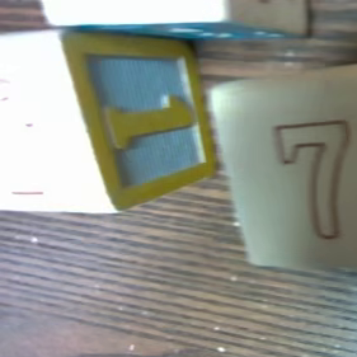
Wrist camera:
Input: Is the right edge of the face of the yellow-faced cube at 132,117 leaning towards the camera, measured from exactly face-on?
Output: No
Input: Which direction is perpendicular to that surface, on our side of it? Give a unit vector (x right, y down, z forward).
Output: x=0.76, y=-0.01, z=-0.65
